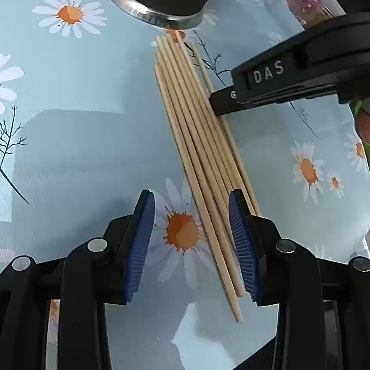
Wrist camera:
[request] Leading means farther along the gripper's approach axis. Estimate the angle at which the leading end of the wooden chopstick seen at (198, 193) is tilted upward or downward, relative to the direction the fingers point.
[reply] Up by 53 degrees
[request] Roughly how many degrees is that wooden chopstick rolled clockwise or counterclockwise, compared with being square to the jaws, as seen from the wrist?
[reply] CCW by 21 degrees
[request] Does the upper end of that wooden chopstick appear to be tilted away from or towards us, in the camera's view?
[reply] Away
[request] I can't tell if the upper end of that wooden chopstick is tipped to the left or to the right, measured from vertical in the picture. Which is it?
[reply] Left
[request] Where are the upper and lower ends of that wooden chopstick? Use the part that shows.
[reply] (159, 62) and (240, 322)
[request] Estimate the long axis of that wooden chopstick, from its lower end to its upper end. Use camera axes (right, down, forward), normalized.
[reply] x=-0.28, y=-0.94, z=0.17
